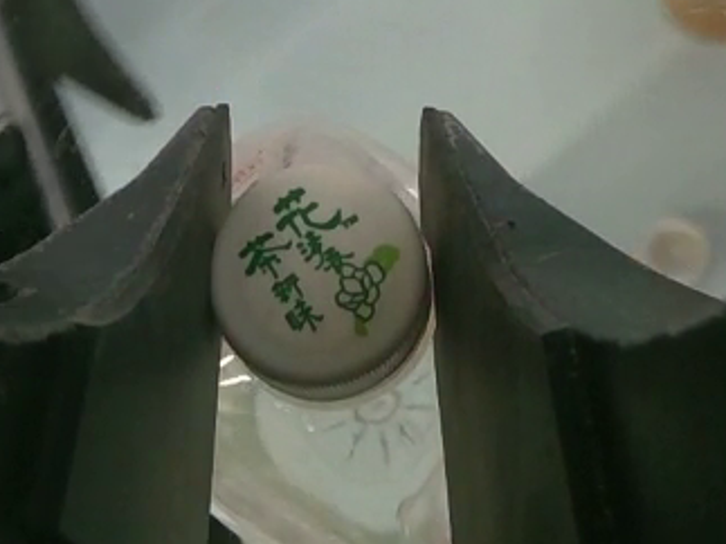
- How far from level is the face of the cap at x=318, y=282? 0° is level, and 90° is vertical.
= 23 degrees
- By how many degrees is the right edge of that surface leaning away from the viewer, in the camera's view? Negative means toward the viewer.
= -5
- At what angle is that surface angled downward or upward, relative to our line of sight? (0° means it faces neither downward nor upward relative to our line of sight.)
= 10 degrees upward
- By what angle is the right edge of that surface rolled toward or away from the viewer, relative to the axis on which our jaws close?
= 3 degrees toward the viewer
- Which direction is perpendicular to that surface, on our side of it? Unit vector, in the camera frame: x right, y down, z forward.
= (-0.04, -0.19, -0.98)
